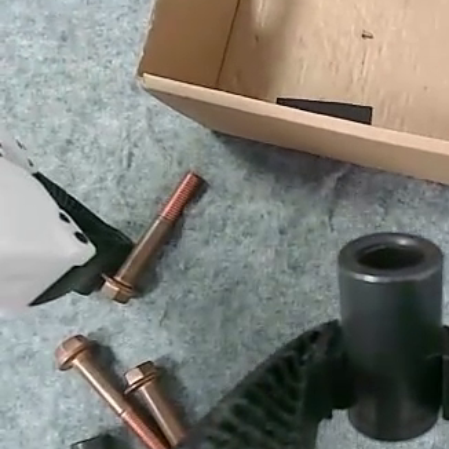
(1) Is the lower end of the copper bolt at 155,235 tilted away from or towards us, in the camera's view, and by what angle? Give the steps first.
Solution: Ends: lower 111,299; upper 197,174
Axis, upper to lower (right, down, forward): [-0.54, 0.84, 0.01]
Result: away from us by 4°
